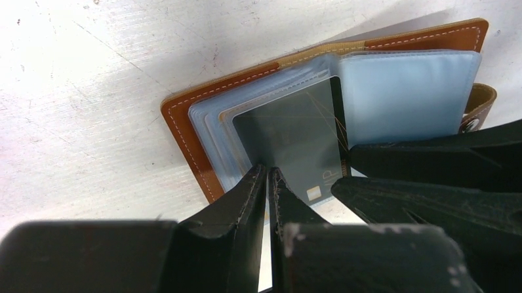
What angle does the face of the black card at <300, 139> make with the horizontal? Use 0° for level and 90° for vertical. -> 3°.
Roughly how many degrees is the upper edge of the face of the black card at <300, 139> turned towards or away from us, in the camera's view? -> Towards by 36°.
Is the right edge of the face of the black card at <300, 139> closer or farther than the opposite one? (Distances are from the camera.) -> Farther.
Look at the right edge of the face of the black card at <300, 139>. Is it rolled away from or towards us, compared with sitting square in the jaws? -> Away.
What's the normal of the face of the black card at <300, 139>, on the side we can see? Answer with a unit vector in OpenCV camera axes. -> [0.25, 0.57, -0.78]
